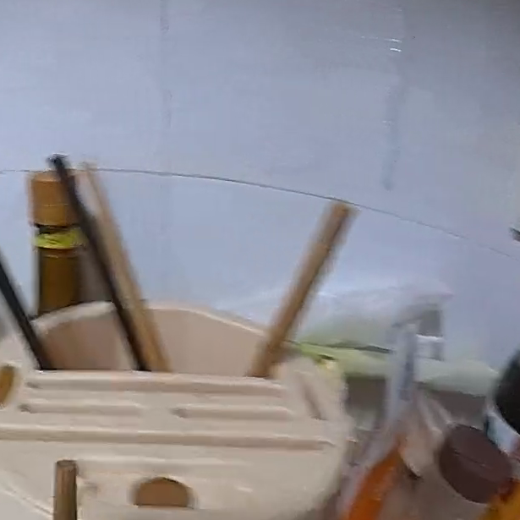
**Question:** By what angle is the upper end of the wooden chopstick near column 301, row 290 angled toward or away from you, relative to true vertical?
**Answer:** 2° away from me

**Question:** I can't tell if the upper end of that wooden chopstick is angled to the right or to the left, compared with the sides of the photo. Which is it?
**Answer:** to the right

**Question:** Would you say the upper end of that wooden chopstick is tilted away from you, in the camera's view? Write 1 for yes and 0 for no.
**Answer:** 0

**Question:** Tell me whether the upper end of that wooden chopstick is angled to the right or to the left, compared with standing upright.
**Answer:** to the right

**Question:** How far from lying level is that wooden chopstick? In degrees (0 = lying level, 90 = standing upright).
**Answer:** 76°

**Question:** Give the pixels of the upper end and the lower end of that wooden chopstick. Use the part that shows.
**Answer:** column 345, row 202 and column 254, row 378

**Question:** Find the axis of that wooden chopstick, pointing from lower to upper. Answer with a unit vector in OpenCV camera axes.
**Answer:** (0.40, -0.85, -0.33)

